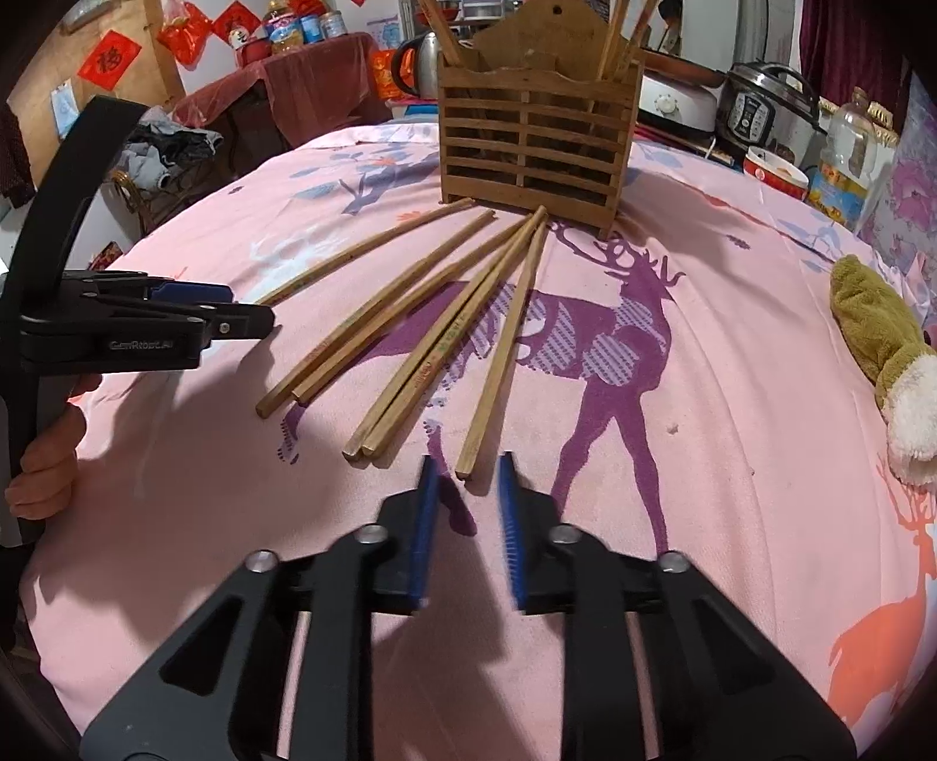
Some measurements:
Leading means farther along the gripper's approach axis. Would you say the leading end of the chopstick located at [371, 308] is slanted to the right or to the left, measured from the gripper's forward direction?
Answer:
To the right
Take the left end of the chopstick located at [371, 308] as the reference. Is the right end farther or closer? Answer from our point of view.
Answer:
Farther
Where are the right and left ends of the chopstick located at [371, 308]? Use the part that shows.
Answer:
[494, 213] and [257, 413]
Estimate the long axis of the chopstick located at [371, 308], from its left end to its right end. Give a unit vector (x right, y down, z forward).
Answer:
(0.53, -0.66, 0.53)
